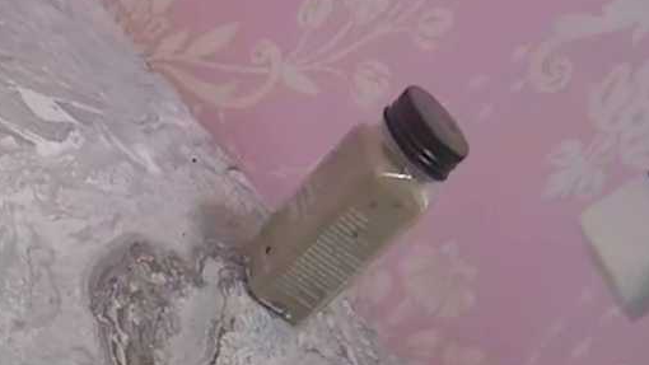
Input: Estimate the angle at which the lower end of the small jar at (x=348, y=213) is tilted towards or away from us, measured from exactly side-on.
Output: 18 degrees away from us
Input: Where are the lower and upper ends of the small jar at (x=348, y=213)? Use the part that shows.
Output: (x=261, y=304) and (x=446, y=109)
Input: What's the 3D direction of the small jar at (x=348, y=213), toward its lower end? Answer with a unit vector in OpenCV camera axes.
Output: x=-0.66, y=0.68, z=0.31
